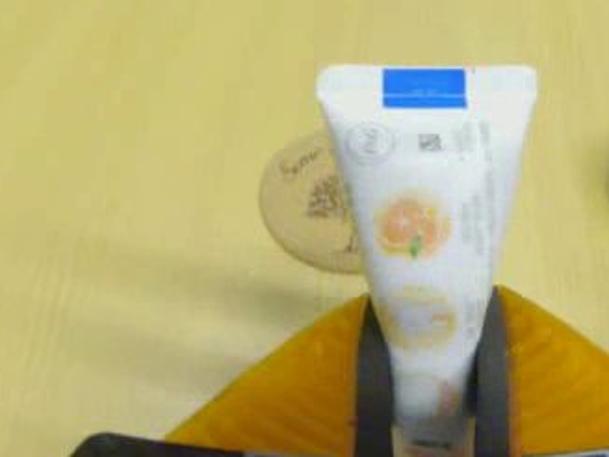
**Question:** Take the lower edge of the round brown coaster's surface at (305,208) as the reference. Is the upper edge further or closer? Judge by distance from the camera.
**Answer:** further

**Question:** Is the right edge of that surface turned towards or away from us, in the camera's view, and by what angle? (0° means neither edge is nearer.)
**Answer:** towards by 3 degrees

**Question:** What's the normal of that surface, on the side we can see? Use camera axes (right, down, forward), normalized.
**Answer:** [-0.06, -0.46, -0.89]

